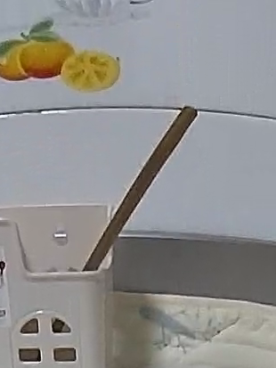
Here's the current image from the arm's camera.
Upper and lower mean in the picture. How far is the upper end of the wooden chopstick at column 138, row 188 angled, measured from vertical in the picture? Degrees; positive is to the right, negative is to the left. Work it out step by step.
Ends: upper column 192, row 107; lower column 87, row 272
Result: 33
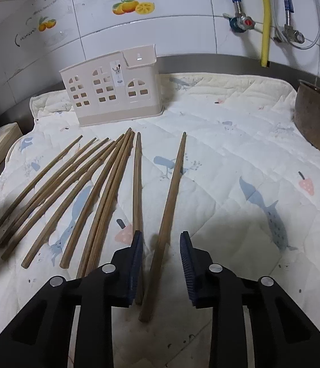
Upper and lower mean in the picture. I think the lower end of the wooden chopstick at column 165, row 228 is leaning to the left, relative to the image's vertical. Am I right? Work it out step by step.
Ends: lower column 143, row 322; upper column 184, row 132
Result: yep
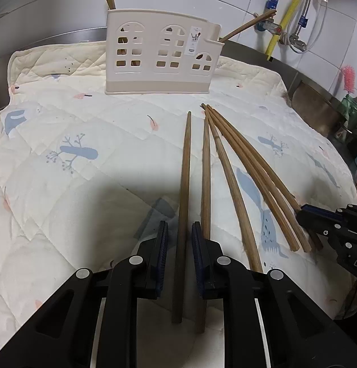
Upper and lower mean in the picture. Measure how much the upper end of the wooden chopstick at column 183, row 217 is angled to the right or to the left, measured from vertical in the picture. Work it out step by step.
Ends: upper column 188, row 111; lower column 176, row 322
Result: right by 3°
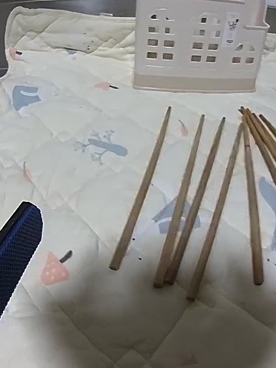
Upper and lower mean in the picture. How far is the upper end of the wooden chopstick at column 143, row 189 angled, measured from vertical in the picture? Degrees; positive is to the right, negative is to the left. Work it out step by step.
Ends: upper column 172, row 107; lower column 114, row 270
Result: 20
